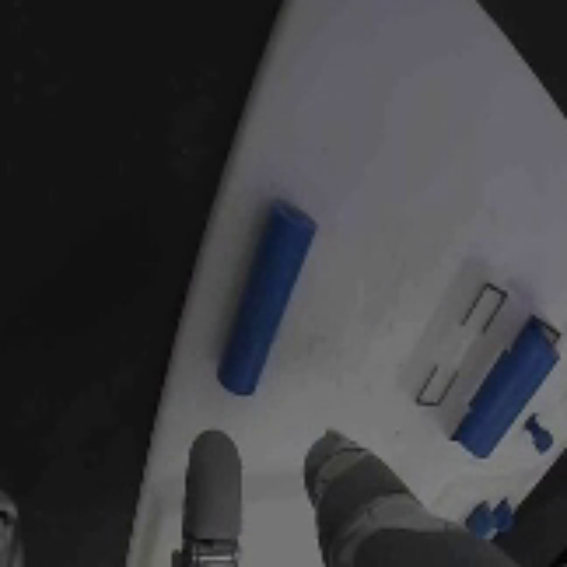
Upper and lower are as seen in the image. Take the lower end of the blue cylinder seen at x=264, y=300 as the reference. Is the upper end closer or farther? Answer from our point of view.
closer

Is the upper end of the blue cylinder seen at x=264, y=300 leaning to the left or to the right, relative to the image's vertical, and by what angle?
19° right

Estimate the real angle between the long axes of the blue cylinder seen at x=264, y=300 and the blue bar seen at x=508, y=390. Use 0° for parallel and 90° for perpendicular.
3°

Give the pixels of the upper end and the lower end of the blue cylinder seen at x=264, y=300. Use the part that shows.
x=297, y=207 and x=233, y=392

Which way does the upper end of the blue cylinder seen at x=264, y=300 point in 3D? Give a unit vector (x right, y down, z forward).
[0.39, -0.86, -0.34]

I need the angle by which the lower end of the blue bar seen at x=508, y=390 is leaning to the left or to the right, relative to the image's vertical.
36° left

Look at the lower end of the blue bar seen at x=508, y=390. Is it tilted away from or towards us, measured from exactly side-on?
away

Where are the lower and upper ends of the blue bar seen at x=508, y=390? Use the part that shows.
x=465, y=449 and x=550, y=330

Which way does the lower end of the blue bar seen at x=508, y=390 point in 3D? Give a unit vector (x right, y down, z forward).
[-0.41, 0.83, 0.38]

